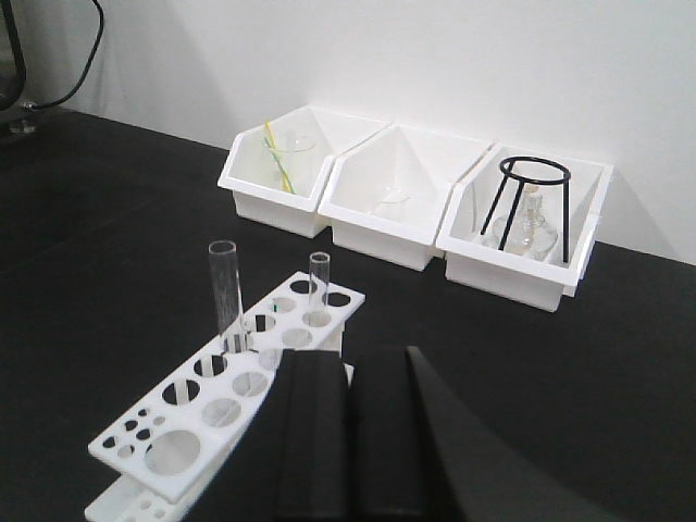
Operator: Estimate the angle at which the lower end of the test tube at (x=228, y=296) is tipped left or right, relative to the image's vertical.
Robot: 7° right
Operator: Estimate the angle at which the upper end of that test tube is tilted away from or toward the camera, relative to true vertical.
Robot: 5° toward the camera
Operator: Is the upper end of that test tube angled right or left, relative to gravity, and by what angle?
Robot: 3° left
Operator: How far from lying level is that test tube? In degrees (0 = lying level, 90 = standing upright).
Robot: 84°
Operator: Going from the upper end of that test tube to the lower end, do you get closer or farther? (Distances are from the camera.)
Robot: farther
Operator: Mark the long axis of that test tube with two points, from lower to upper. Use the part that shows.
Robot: (x=235, y=353) and (x=221, y=240)
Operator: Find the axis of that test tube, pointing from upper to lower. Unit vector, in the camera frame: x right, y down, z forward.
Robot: [-0.03, 0.80, 0.60]
